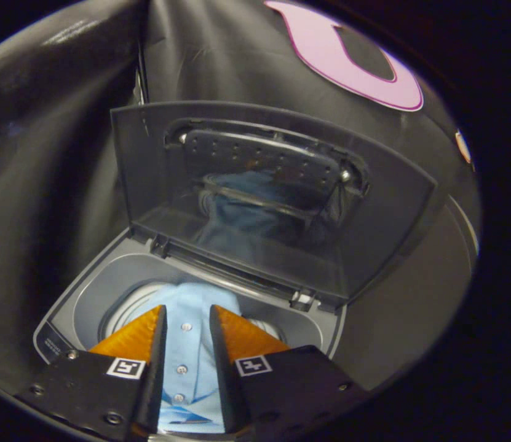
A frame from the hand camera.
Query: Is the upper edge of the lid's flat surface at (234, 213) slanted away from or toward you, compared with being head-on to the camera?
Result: Toward
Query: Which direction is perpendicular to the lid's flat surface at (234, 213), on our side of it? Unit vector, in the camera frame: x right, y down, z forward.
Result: [-0.21, 0.58, -0.79]
